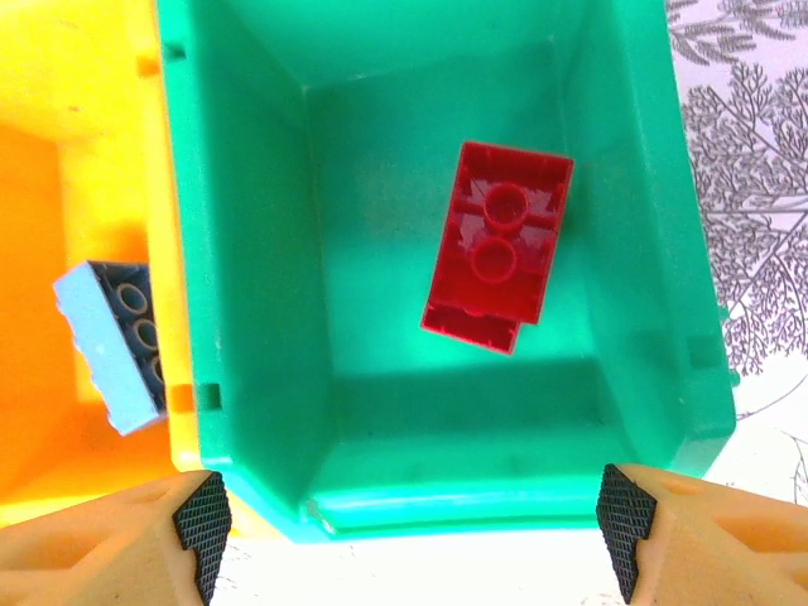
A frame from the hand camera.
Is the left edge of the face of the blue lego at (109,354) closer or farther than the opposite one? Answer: Farther
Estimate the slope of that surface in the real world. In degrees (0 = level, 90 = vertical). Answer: 6 degrees
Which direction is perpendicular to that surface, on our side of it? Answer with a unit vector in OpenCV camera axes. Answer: x=-0.24, y=0.04, z=-0.97
